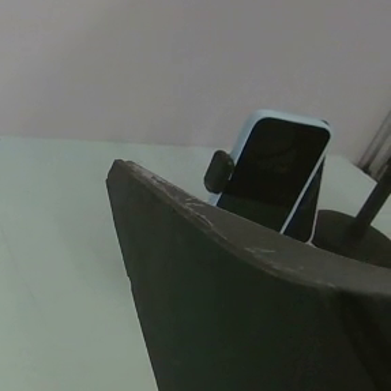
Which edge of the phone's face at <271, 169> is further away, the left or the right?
the right edge

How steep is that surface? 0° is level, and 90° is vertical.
88 degrees

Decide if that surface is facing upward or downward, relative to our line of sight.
downward

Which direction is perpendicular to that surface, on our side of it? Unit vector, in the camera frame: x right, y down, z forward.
x=0.34, y=0.58, z=-0.74

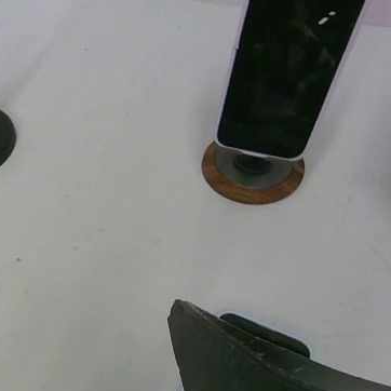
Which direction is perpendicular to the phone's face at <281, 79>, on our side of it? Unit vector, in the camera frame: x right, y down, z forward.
x=-0.23, y=0.53, z=-0.82

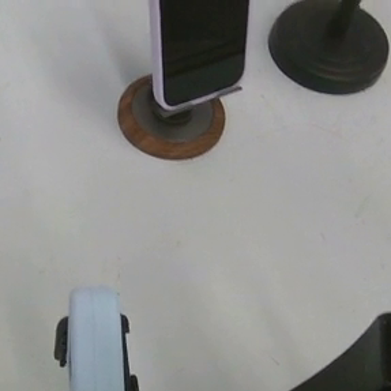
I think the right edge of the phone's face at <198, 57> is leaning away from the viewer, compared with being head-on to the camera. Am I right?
yes

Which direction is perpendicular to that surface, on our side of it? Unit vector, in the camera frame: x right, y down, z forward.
x=0.50, y=0.54, z=-0.67

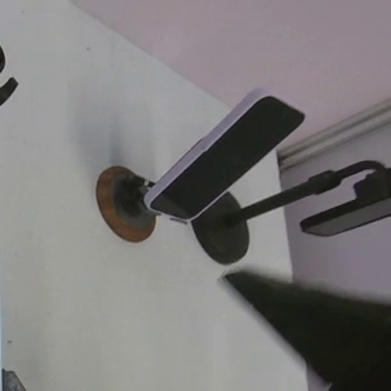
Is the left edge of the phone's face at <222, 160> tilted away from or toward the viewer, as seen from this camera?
toward the viewer

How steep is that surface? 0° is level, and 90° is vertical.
71 degrees

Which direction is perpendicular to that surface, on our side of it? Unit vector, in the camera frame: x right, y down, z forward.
x=0.39, y=0.72, z=-0.57

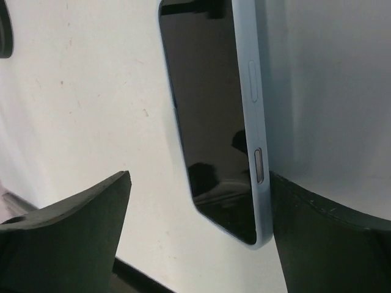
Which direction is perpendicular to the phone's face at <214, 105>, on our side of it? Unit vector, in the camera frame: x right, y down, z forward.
x=-0.76, y=0.28, z=-0.59

